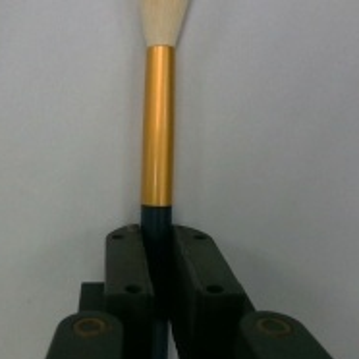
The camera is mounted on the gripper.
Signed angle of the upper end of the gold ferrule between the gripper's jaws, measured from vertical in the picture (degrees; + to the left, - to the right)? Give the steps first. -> Ends: upper (160, 45); lower (156, 205)
Result: -2
